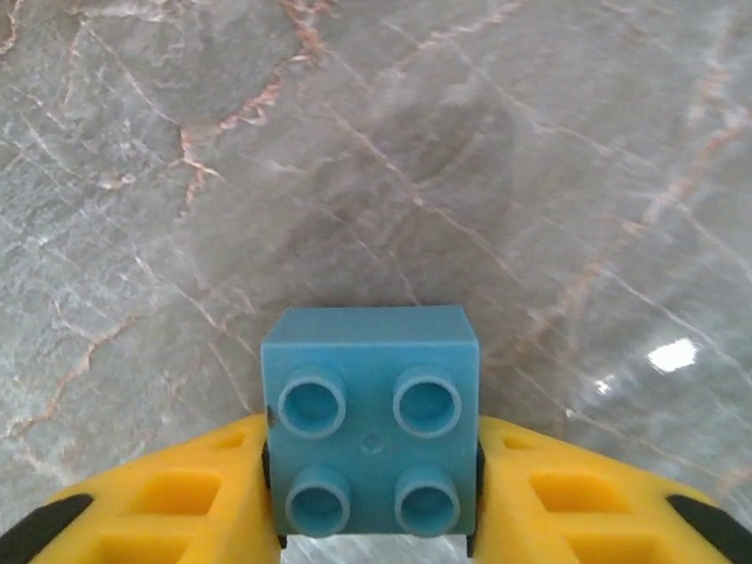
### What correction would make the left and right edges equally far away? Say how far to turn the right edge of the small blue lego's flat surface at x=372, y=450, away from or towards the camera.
turn it away from the camera by 3 degrees

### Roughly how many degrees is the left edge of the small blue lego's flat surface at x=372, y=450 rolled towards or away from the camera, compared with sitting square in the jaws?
away from the camera by 2 degrees

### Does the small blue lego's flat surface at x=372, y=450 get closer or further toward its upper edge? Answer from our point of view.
closer

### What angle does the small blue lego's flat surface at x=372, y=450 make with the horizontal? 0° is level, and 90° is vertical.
5 degrees

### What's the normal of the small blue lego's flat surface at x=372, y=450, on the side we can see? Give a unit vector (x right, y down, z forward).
[-0.04, 0.18, -0.98]

